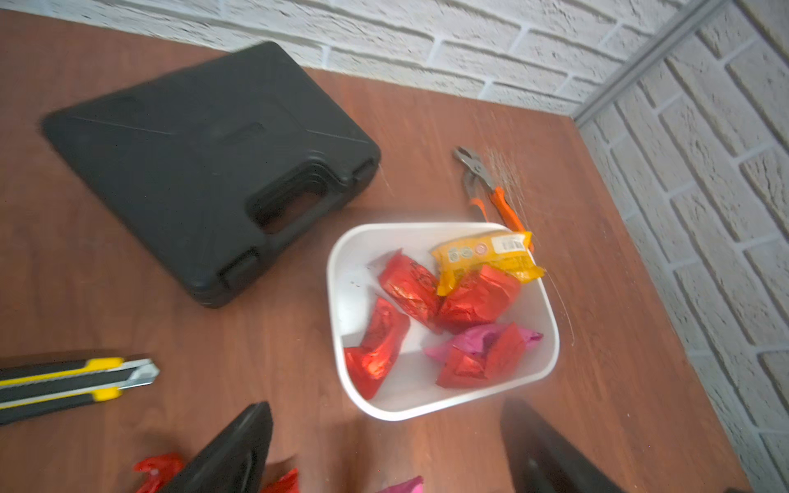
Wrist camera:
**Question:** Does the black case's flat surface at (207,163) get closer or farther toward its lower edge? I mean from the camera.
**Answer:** closer

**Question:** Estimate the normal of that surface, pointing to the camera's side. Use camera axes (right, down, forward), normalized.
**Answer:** [0.32, -0.40, -0.86]

